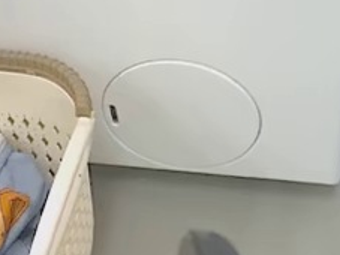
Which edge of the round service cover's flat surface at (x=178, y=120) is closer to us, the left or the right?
The right edge.
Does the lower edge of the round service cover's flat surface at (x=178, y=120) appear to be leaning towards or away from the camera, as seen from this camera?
Away from the camera.
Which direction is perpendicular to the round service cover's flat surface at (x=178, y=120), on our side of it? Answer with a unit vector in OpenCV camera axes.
x=-0.21, y=0.72, z=-0.66
